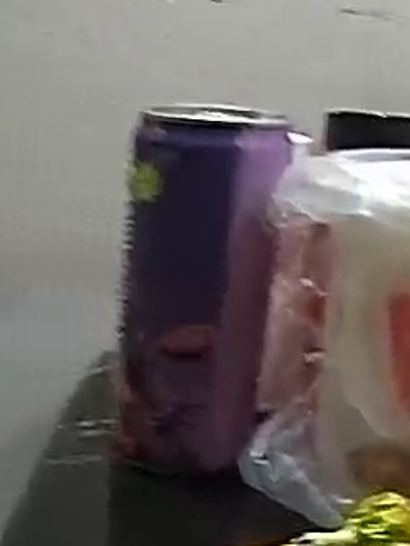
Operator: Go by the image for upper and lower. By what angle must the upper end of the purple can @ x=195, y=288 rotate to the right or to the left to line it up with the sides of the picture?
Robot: turn it left by 4 degrees
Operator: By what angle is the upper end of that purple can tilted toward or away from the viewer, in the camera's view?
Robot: toward by 15 degrees
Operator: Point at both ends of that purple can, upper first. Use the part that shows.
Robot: x=212, y=107 and x=183, y=472
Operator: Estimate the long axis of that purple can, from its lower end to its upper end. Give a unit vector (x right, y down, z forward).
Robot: x=0.06, y=-0.97, z=-0.23
